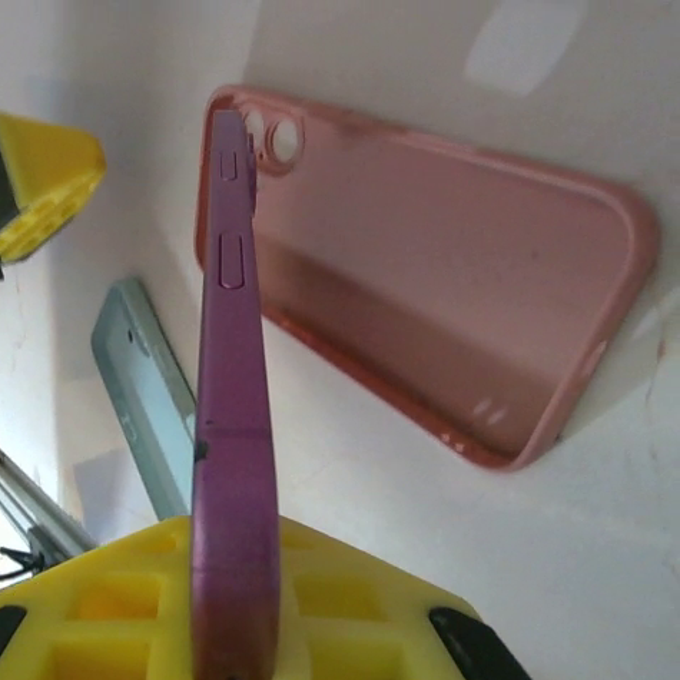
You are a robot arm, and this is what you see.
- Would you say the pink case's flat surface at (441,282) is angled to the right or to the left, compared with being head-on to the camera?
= to the left
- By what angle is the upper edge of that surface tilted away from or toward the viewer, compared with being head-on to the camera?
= toward the viewer by 6 degrees
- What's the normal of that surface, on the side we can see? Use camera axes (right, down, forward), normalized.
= x=-0.68, y=0.16, z=-0.72
